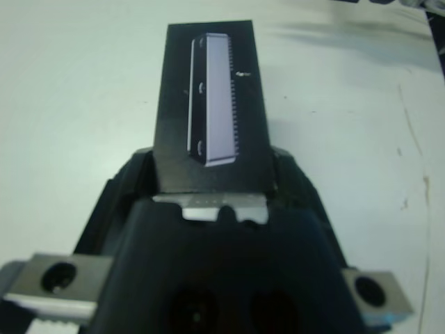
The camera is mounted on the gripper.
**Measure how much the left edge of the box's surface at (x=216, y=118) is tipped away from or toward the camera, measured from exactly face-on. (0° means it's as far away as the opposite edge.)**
2° away

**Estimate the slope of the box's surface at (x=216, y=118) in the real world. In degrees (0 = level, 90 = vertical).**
3°

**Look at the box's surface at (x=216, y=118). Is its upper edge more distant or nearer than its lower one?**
more distant

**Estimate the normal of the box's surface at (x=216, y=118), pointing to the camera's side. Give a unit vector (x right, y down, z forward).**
(0.00, -0.36, -0.93)

